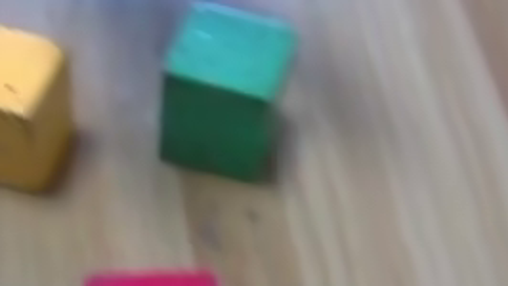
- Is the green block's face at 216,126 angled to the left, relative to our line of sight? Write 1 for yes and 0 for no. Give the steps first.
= Normal (right, down, forward): x=-0.24, y=0.63, z=-0.74
Result: 1
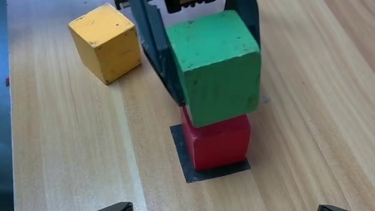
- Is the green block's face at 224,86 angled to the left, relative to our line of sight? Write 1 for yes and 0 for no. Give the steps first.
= Normal (right, down, forward): x=0.24, y=0.61, z=-0.76
Result: 0
